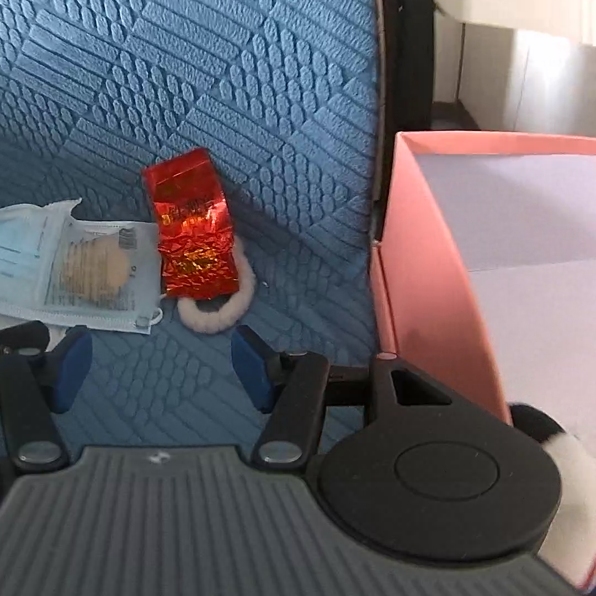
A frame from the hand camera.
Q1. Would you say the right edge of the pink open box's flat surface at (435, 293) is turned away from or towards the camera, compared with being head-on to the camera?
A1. Towards the camera

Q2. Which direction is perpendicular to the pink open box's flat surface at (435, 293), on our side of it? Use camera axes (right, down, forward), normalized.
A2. (-1.00, 0.01, -0.05)

